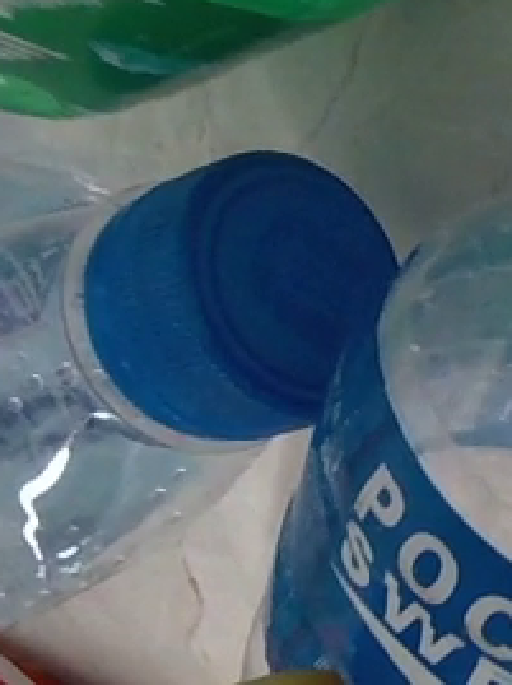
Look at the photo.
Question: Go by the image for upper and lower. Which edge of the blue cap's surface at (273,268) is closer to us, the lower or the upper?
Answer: The lower edge.

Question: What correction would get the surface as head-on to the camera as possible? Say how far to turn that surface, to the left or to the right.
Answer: Turn it 27° to the left.

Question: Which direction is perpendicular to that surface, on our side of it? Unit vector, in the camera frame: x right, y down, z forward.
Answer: (0.42, -0.22, -0.88)

